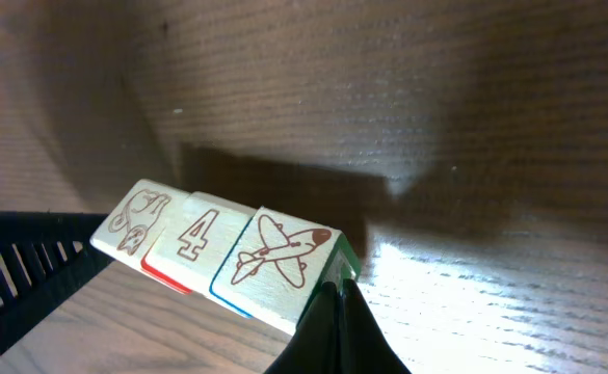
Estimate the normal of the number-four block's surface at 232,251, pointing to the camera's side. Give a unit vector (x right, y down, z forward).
(-0.30, -0.55, -0.78)
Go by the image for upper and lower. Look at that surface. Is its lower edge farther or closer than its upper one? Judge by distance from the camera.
closer
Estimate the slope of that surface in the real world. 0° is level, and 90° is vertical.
45°
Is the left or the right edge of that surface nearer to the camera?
the right edge
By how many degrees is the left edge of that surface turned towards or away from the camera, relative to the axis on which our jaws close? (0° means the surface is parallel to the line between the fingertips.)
away from the camera by 14°
